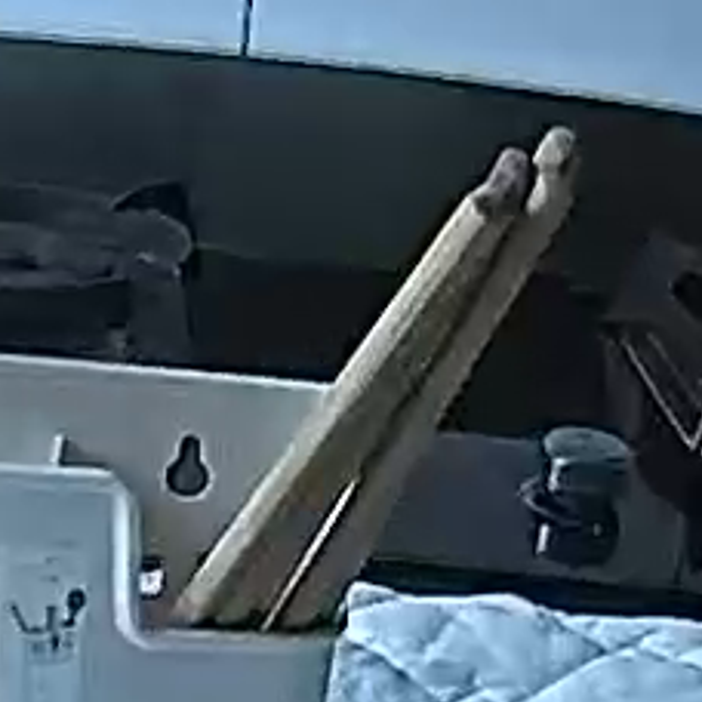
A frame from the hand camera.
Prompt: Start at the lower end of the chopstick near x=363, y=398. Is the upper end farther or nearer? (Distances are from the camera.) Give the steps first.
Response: Ends: upper x=523, y=156; lower x=201, y=640
Axis, lower to upper (right, down, forward): x=0.43, y=-0.66, z=-0.62
Result: Nearer

